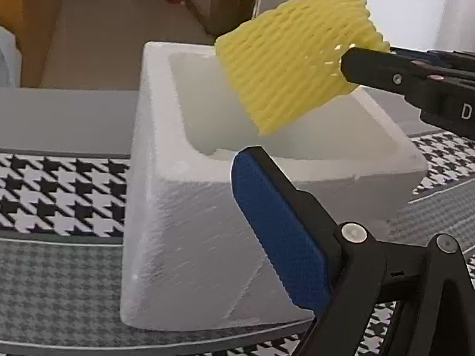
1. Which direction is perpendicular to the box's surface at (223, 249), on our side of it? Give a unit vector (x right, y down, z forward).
x=0.23, y=0.66, z=-0.72
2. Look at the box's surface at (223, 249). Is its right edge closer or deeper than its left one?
Deeper.
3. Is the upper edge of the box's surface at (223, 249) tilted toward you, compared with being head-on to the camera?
Yes.
